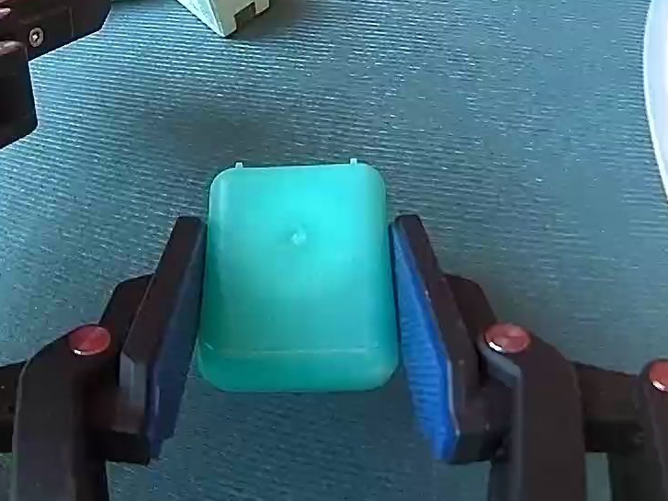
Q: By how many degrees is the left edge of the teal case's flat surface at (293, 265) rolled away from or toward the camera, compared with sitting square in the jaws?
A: 6 deg away
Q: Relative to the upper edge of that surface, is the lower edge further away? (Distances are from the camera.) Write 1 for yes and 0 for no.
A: 0
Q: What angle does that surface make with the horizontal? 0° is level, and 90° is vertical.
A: 3 deg
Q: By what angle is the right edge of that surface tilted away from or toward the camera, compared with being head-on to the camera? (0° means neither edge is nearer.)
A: 6 deg toward
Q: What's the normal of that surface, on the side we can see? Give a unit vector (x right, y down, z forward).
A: x=-0.04, y=-0.37, z=-0.93
